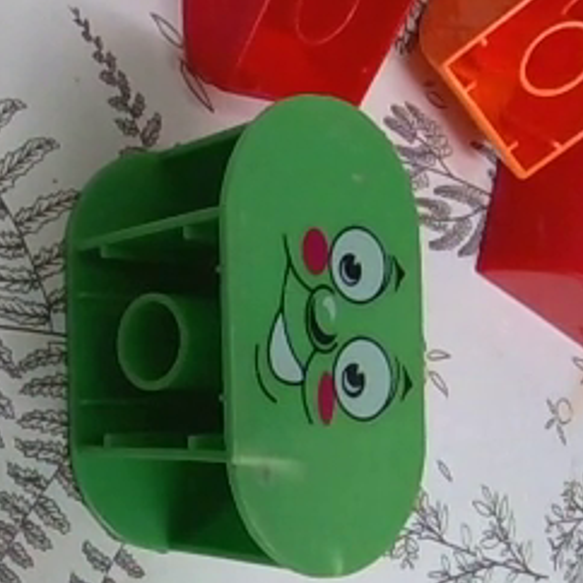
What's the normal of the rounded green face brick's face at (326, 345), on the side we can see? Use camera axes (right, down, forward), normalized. [0.77, -0.11, -0.63]
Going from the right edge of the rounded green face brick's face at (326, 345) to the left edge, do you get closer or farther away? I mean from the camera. closer
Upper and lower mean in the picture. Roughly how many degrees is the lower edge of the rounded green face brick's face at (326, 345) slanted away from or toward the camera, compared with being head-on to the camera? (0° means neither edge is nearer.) 6° toward
